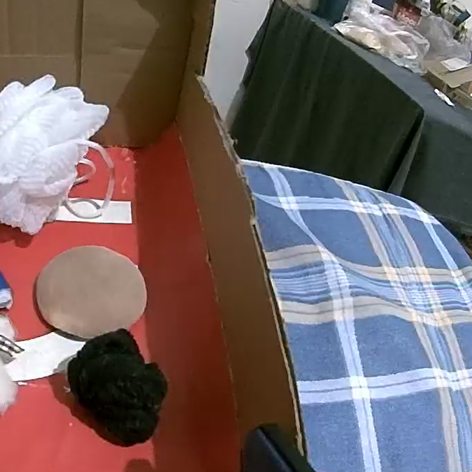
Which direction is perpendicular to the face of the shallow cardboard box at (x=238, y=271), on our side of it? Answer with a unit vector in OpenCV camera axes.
[-0.92, -0.12, -0.37]
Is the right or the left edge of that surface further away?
left
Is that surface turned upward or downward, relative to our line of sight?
up
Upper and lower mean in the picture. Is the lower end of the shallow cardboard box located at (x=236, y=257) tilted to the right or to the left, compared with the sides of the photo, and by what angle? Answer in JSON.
{"direction": "right", "degrees": 13}
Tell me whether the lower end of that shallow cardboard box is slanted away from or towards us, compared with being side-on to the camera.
towards
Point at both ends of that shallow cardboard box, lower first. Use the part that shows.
(x=267, y=441) and (x=183, y=78)
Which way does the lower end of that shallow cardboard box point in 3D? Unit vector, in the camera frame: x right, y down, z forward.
[0.18, 0.71, -0.68]
